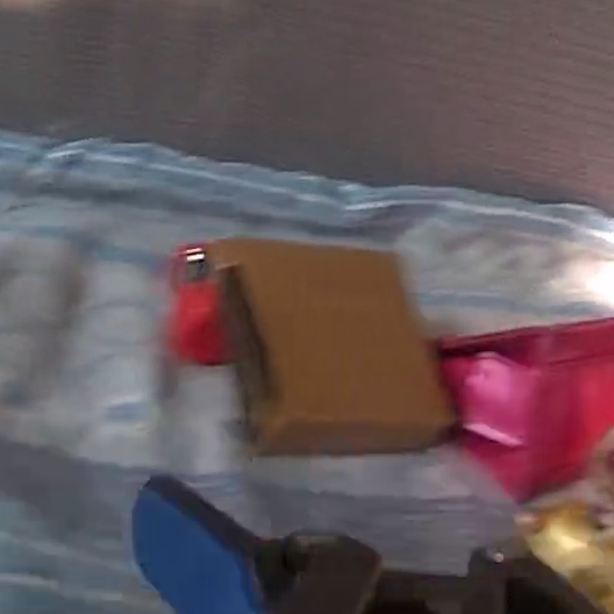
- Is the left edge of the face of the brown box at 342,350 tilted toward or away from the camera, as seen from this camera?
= Toward.
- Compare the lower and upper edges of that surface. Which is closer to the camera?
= Lower.
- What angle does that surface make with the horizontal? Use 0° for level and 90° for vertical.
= 24°.
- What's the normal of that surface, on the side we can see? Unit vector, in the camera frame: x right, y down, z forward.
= [0.44, -0.55, -0.71]
